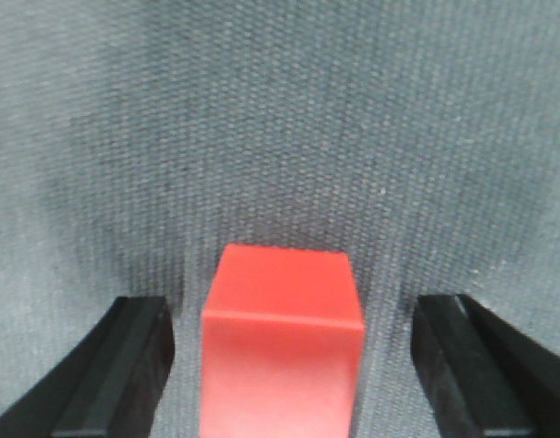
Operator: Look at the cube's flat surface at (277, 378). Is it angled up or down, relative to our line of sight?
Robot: down
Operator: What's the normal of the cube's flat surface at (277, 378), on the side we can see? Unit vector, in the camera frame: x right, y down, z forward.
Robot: x=-0.04, y=0.36, z=-0.93
